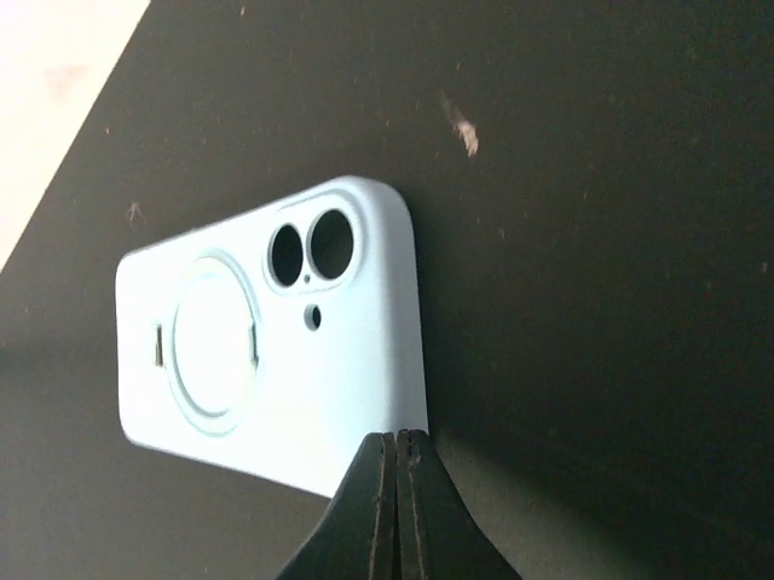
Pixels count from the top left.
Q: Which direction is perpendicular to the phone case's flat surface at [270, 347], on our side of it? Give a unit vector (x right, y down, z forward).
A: (-0.65, -0.02, -0.76)
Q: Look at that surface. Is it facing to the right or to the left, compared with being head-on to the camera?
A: to the left
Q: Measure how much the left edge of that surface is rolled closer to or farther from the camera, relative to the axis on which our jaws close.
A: farther from the camera by 40 deg
